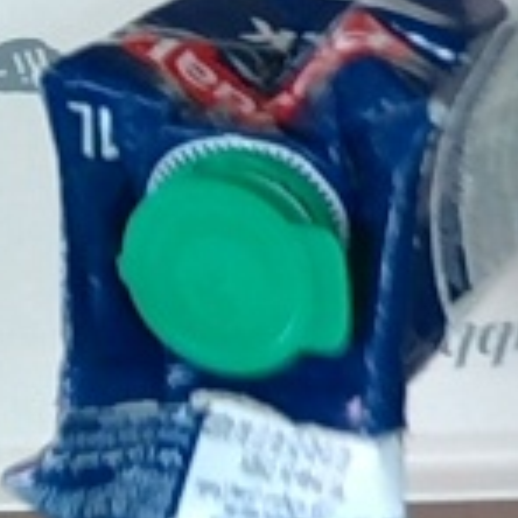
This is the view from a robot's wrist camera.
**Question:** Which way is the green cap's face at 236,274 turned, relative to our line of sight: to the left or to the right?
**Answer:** Left.

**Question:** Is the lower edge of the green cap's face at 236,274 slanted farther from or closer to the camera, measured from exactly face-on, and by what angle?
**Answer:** 17° farther.

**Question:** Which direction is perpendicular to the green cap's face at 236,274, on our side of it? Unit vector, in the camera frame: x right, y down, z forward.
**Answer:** x=-0.34, y=0.27, z=-0.90

